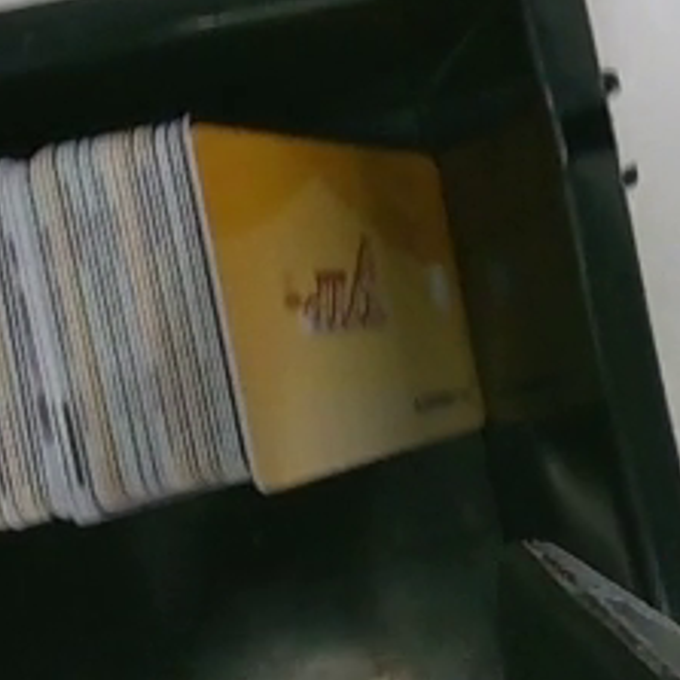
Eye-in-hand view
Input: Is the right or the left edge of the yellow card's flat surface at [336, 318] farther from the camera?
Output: right
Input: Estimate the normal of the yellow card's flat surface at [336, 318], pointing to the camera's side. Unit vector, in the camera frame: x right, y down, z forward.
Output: x=0.84, y=-0.13, z=-0.52
